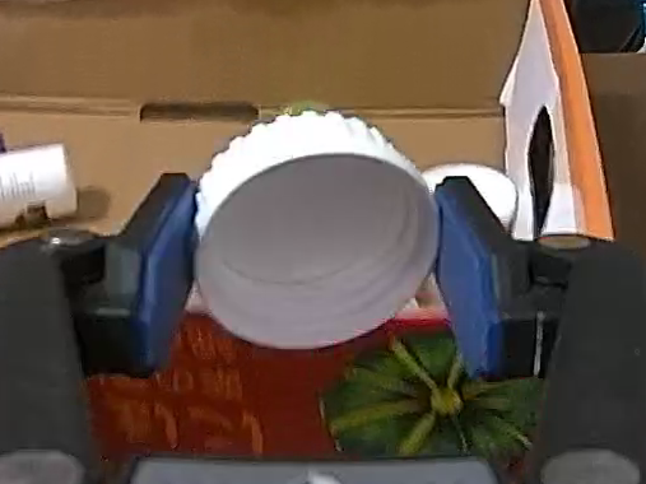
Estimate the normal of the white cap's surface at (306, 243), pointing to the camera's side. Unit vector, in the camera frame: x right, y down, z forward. x=0.21, y=0.47, z=-0.86
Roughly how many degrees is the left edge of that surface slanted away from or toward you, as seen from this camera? Toward by 13°.
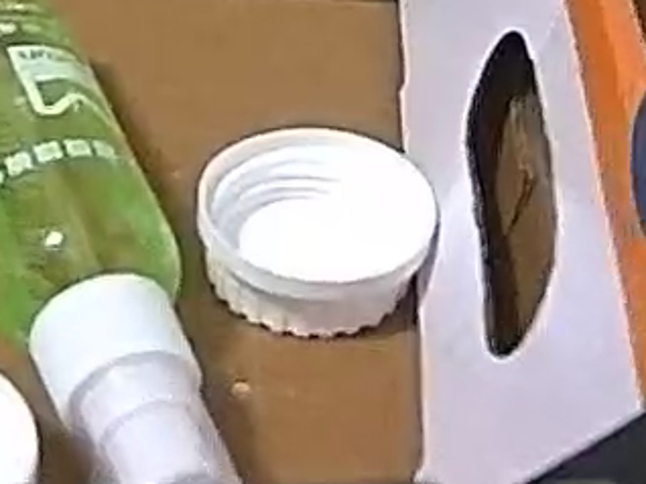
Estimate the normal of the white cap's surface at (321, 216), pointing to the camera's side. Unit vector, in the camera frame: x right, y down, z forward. x=0.04, y=-0.66, z=-0.75
